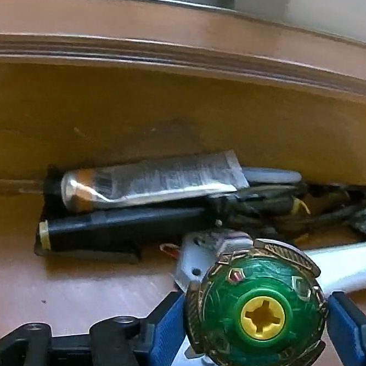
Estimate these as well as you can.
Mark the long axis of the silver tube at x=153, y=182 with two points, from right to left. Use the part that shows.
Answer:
x=247, y=168 and x=60, y=197
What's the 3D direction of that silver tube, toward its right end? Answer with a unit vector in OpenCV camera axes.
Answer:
(0.97, -0.15, 0.18)
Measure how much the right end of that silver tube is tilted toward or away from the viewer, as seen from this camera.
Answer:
7 degrees away
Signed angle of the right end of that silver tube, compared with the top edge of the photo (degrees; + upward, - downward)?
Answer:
9
